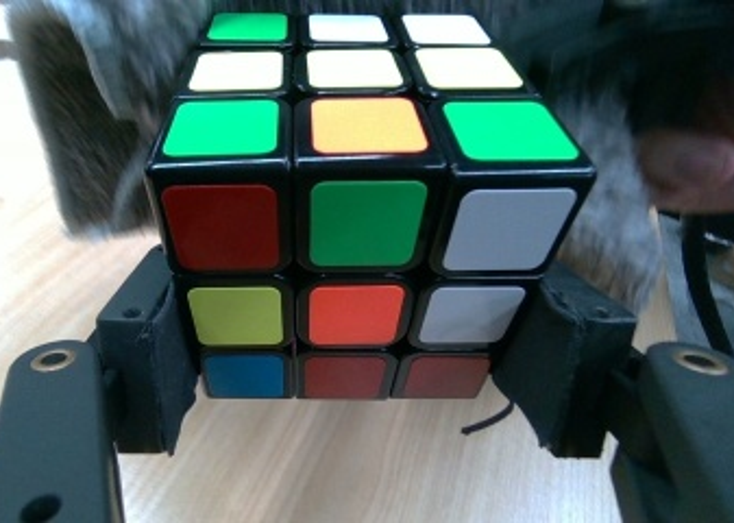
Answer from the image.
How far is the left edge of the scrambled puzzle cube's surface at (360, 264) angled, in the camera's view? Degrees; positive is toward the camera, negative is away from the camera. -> 7
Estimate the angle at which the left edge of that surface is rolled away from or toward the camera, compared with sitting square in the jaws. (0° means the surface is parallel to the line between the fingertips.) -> away from the camera by 1°
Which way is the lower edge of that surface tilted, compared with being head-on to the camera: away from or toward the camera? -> away from the camera
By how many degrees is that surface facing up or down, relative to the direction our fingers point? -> down by 24°
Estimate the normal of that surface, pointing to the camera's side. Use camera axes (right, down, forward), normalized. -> x=0.10, y=0.66, z=-0.74
